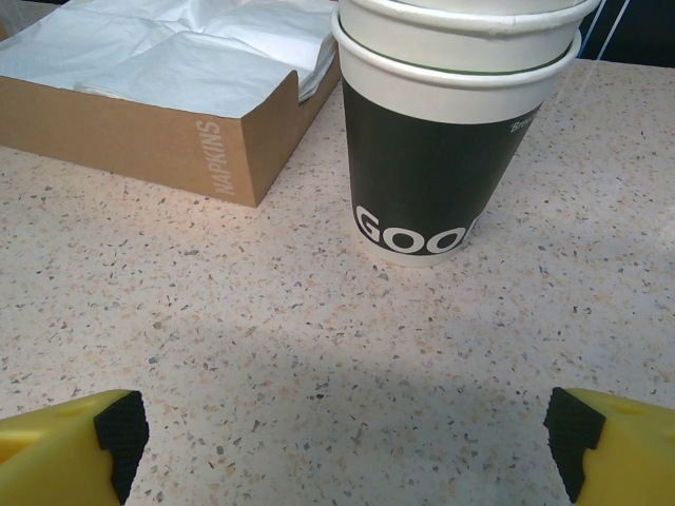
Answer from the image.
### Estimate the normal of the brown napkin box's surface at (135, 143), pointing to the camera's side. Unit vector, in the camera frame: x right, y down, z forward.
(-0.30, 0.73, -0.62)

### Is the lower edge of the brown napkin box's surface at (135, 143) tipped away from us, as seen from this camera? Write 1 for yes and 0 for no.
1

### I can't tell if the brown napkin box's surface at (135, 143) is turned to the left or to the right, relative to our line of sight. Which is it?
Left

